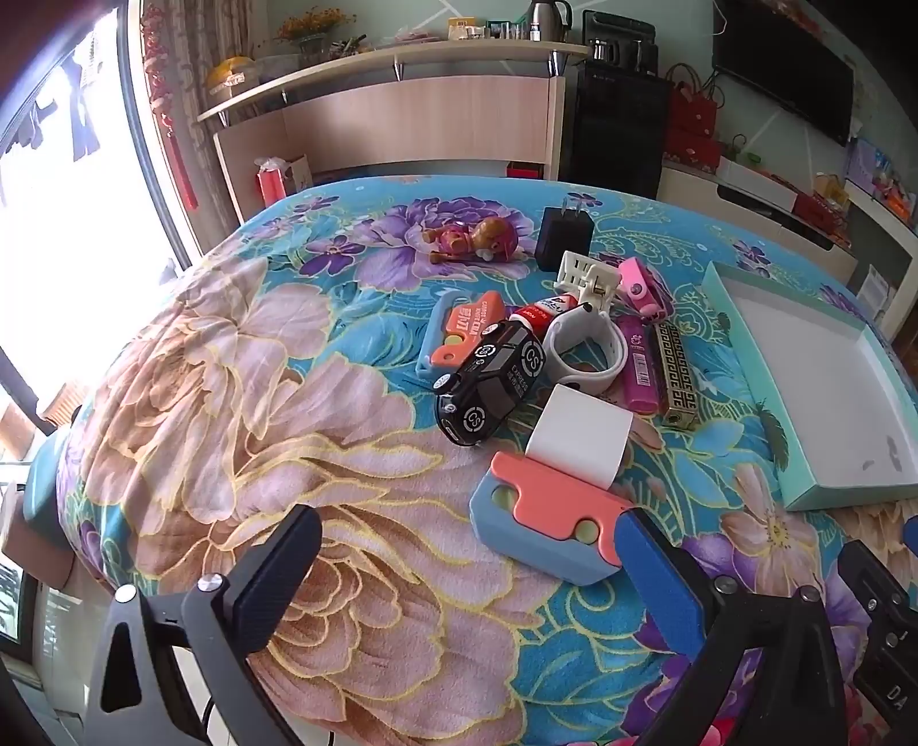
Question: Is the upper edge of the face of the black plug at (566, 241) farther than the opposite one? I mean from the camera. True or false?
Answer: false

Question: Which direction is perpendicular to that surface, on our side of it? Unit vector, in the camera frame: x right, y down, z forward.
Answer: [0.02, 0.71, -0.70]

